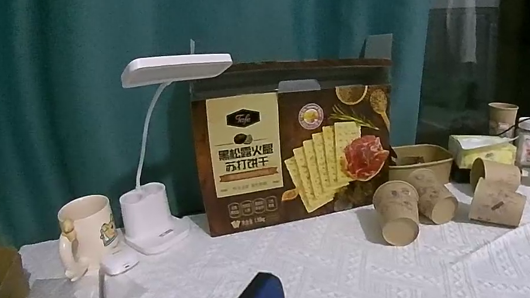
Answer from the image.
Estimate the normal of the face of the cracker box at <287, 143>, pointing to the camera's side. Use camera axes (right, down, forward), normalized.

[0.18, 0.24, -0.95]

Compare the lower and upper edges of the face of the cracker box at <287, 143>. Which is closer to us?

The upper edge.

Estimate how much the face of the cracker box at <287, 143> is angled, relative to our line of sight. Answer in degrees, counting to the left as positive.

-14

